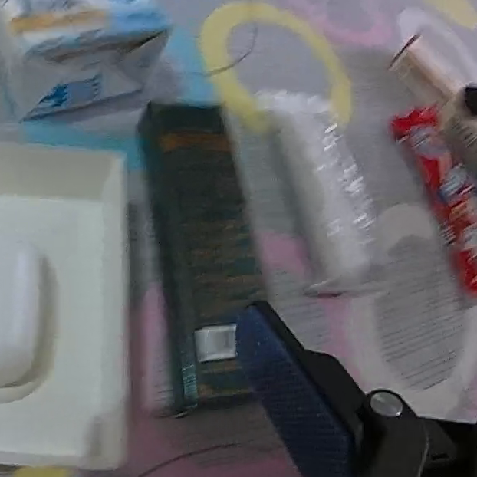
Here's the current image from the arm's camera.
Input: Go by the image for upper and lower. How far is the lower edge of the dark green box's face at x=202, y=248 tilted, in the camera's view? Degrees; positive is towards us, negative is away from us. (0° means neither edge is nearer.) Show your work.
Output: Normal (right, down, forward): (0.42, -0.42, -0.81)
Result: 25
